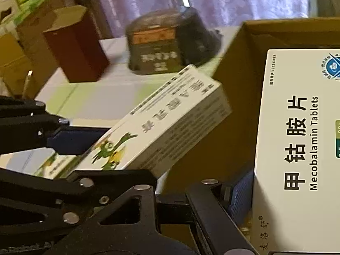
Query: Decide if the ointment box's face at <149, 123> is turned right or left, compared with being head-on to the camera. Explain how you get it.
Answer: Normal (right, down, forward): (-0.42, -0.61, -0.67)
Result: Left
